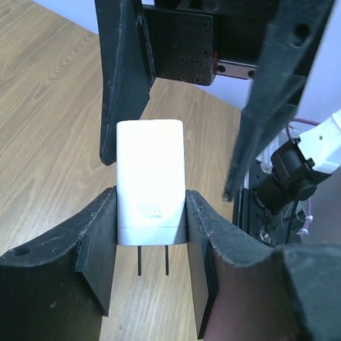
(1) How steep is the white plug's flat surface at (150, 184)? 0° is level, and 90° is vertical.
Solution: 37 degrees
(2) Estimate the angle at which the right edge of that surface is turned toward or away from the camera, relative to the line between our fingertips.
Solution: away from the camera by 1 degree
